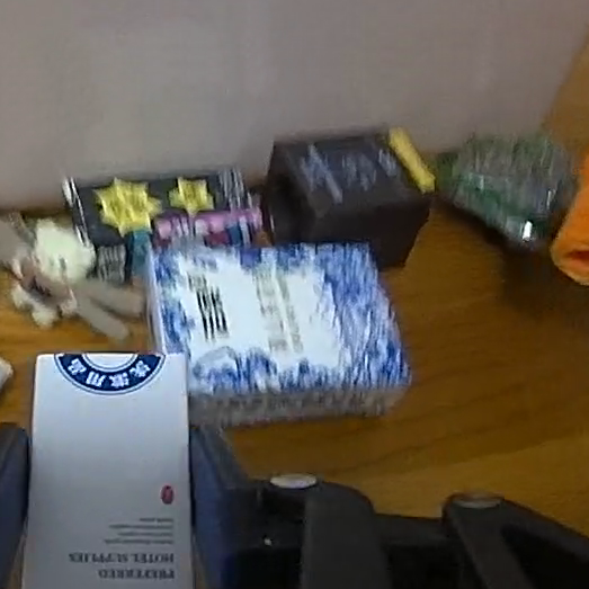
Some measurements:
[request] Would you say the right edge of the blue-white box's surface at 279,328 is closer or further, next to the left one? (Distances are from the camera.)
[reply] further
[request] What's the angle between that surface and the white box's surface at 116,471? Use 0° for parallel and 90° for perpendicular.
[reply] 4°
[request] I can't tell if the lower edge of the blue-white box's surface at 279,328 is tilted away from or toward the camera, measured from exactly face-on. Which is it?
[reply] toward the camera
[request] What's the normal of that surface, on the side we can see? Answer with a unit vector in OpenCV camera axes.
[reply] x=0.22, y=-0.62, z=-0.75
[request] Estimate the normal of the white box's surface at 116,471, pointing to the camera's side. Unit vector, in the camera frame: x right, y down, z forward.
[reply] x=0.18, y=-0.57, z=-0.80
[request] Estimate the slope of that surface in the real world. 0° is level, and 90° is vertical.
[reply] 5°
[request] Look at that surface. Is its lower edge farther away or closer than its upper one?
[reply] closer
